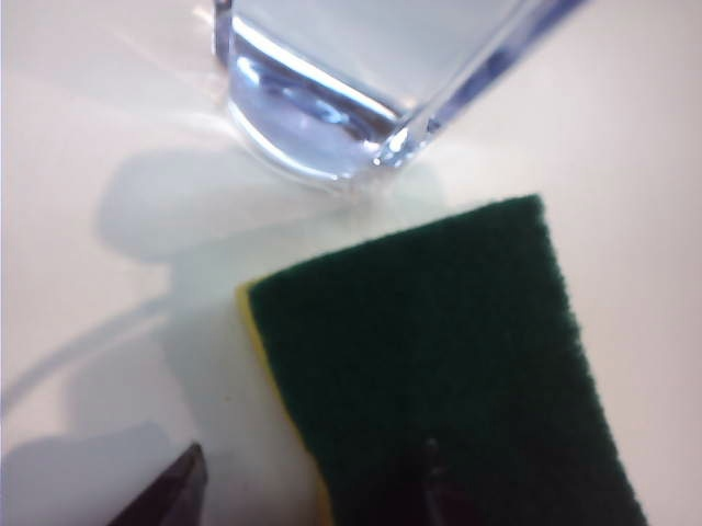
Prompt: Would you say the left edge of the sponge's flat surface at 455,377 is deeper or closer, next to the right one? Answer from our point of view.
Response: Closer.

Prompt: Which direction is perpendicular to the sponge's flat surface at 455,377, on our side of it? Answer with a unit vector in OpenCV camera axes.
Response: (0.29, -0.14, -0.95)

